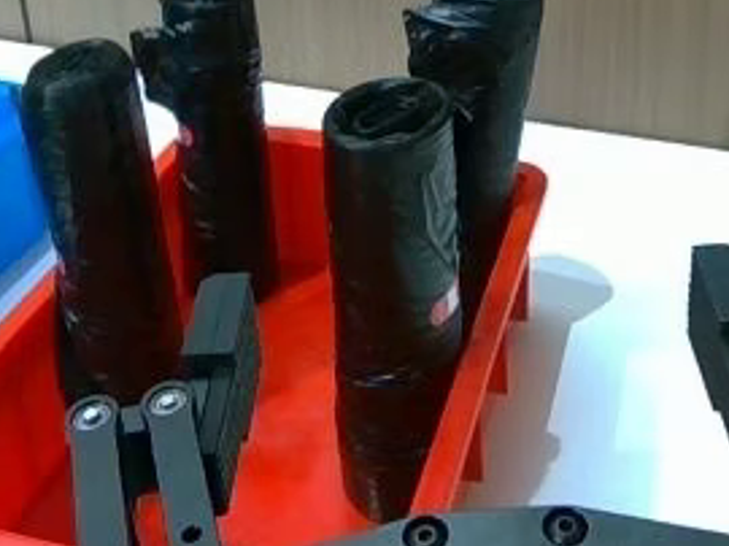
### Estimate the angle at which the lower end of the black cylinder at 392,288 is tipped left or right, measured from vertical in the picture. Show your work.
Ends: lower 388,520; upper 395,79
Result: 1° left.

